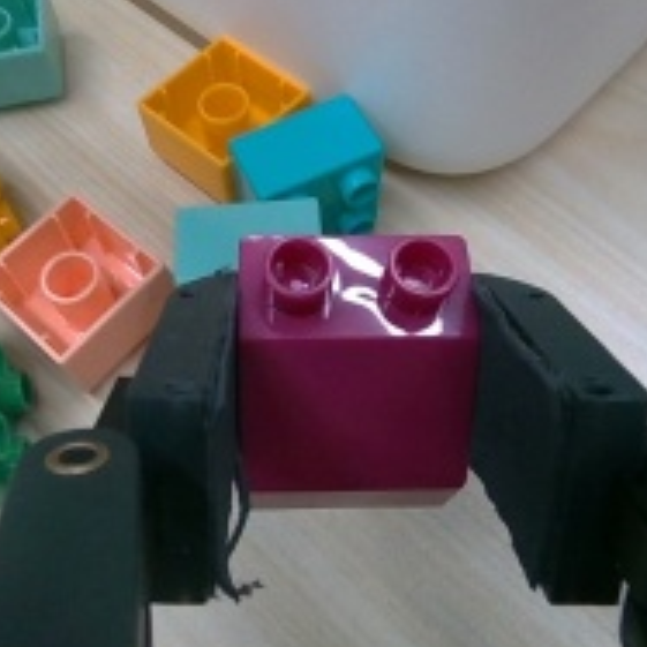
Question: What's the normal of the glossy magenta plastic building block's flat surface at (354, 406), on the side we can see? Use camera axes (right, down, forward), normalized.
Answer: (0.00, 0.30, -0.95)

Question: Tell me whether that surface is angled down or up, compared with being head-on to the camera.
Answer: down

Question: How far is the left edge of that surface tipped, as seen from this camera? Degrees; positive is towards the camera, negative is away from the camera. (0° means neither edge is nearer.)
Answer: 3

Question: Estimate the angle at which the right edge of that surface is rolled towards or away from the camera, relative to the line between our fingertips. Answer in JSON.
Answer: {"direction": "towards", "degrees": 3}

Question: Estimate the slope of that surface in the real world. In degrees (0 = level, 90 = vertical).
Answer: 43 degrees

